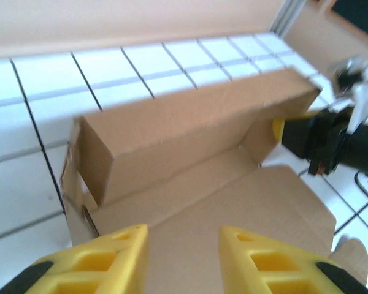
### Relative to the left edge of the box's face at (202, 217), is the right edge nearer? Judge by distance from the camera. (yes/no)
no

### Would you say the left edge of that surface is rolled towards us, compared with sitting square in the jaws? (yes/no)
yes

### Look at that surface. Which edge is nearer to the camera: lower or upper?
the lower edge

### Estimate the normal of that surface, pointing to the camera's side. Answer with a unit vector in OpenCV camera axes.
(0.24, -0.59, -0.77)

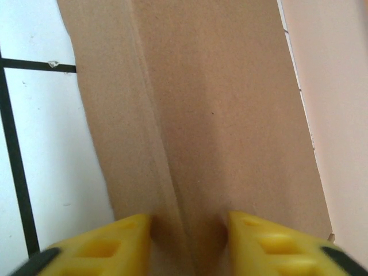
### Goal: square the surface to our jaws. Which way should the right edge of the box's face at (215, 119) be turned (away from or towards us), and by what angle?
turn it 44° towards us

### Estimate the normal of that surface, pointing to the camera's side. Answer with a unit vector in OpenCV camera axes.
(0.68, -0.17, -0.71)

